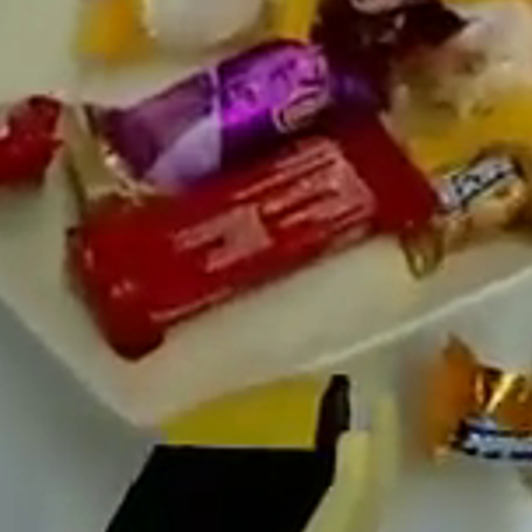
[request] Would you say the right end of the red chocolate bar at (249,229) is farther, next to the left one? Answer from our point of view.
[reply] yes
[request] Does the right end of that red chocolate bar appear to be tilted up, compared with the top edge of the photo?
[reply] yes
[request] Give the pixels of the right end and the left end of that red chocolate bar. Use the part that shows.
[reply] (418,156) and (81,297)
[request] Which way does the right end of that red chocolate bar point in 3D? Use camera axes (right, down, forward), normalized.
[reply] [0.90, -0.41, 0.14]
